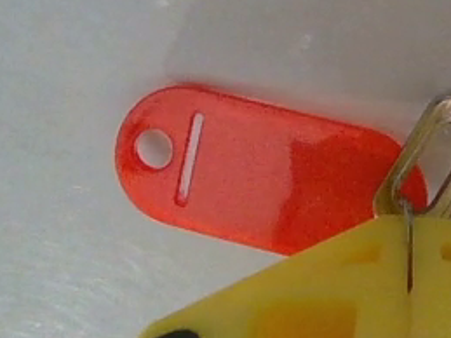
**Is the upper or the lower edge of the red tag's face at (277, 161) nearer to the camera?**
The upper edge

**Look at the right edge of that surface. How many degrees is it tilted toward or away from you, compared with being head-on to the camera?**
13 deg toward me

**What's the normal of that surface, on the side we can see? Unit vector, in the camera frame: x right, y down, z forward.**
[-0.28, 0.39, -0.88]

